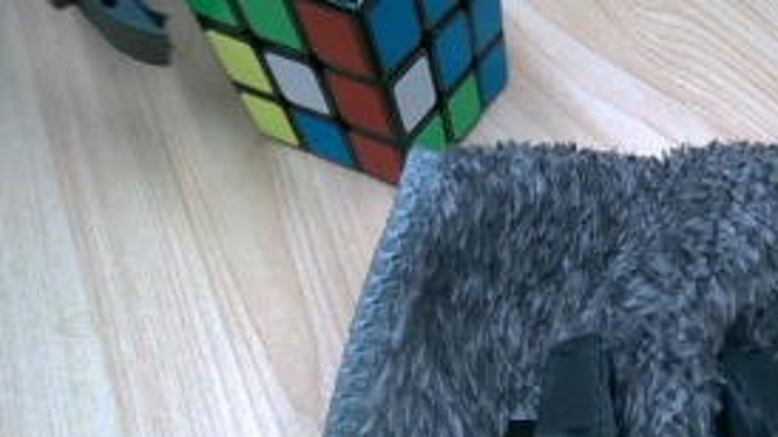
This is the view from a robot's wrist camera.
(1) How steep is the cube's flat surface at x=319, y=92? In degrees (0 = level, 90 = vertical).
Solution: 89 degrees.
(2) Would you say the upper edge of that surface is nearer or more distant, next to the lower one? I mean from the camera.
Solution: Nearer.
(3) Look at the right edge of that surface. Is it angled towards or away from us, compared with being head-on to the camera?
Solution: Towards.
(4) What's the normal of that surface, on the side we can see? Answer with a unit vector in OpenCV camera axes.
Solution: x=-0.55, y=0.70, z=-0.47
